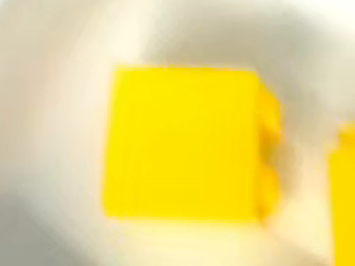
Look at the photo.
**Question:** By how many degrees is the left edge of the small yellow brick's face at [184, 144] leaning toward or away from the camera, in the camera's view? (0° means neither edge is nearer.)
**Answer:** away by 4 deg

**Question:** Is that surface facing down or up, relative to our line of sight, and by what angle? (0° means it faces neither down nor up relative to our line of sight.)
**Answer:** up by 5 deg

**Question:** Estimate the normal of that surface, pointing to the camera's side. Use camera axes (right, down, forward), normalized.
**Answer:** x=-0.07, y=-0.09, z=-0.99

